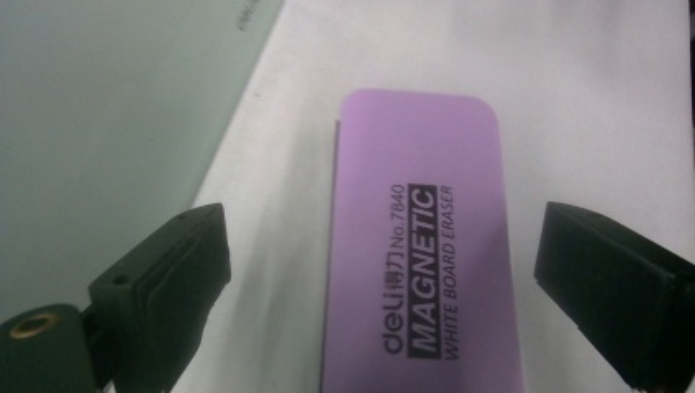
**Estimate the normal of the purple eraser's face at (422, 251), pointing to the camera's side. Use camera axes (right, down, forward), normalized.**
[0.06, -0.31, -0.95]

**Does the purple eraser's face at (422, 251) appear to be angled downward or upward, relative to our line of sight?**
up

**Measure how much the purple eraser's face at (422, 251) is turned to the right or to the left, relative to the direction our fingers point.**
right by 4 degrees

